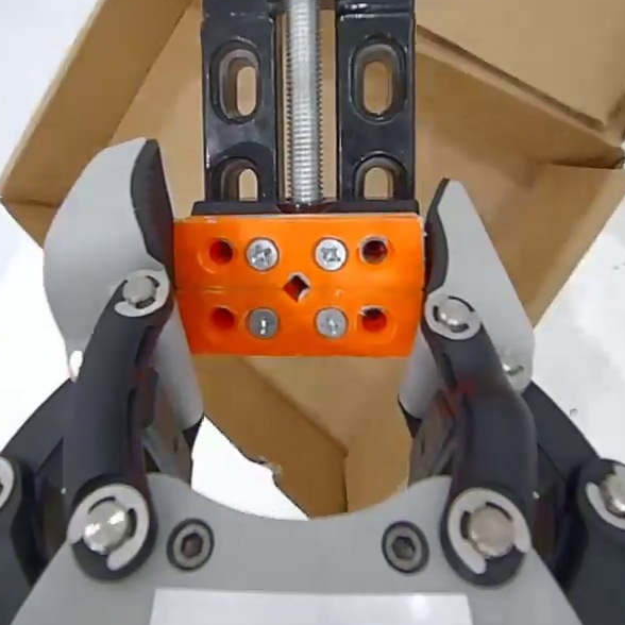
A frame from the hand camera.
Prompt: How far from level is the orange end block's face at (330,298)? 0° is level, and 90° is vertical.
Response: 23 deg

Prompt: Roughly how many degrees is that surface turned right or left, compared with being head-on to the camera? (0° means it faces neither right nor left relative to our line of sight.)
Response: 2 deg left

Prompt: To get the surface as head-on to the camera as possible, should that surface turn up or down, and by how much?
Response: turn it 20 deg up

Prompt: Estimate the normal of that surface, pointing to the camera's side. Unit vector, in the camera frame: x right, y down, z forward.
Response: [-0.07, 0.37, -0.92]

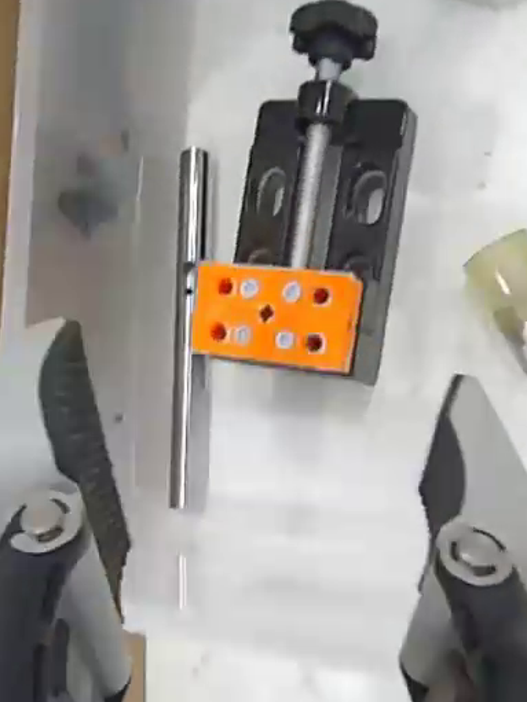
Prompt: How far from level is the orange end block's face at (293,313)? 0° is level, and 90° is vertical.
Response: 2 deg

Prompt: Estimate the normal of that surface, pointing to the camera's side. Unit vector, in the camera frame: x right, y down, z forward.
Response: [-0.32, -0.05, -0.95]

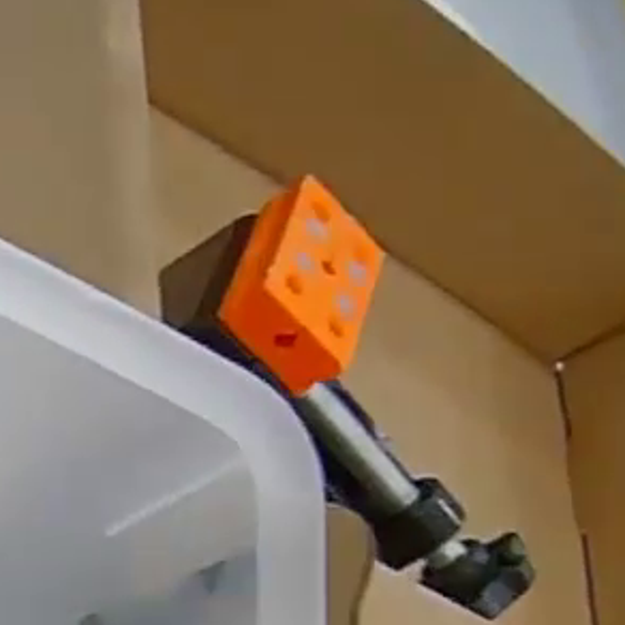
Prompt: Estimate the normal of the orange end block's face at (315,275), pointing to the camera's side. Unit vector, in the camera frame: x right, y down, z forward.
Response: [0.75, -0.50, -0.43]

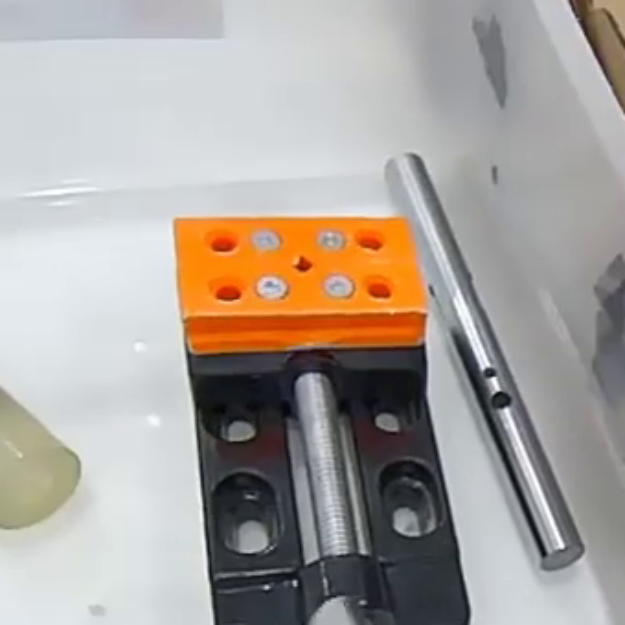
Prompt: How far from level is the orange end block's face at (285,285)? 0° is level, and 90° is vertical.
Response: 3 deg

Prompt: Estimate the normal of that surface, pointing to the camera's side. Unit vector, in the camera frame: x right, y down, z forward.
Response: [-0.04, -0.61, -0.79]

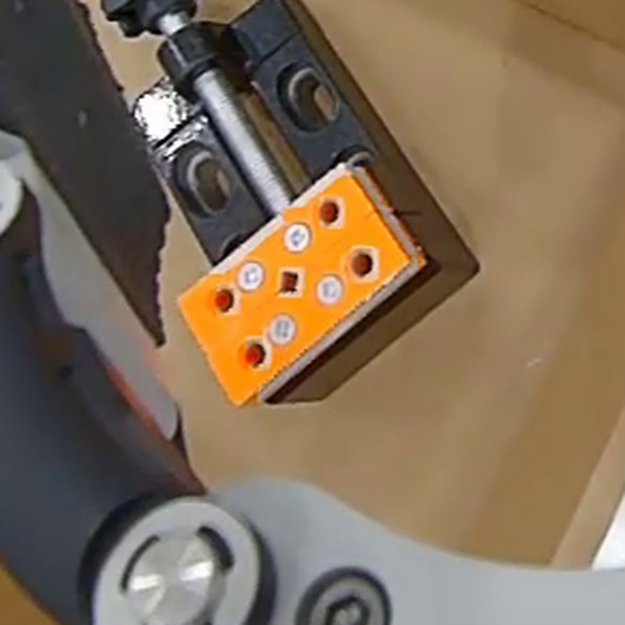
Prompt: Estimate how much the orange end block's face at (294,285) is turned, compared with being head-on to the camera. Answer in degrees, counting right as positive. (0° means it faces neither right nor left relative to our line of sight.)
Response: -23

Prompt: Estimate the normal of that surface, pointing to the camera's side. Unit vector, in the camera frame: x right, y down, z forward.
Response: [-0.37, 0.09, -0.93]

